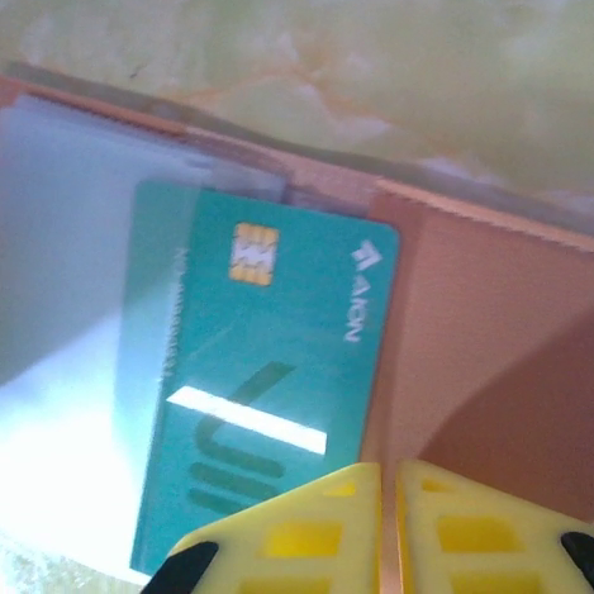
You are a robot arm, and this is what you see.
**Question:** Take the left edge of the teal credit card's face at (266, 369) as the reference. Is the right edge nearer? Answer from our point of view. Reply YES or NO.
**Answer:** YES

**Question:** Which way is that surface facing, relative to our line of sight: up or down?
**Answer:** down

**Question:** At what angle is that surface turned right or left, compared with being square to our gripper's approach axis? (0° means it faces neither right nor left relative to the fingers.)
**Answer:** left by 12°

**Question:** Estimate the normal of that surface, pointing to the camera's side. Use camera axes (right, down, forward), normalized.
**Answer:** x=-0.37, y=0.14, z=-0.92

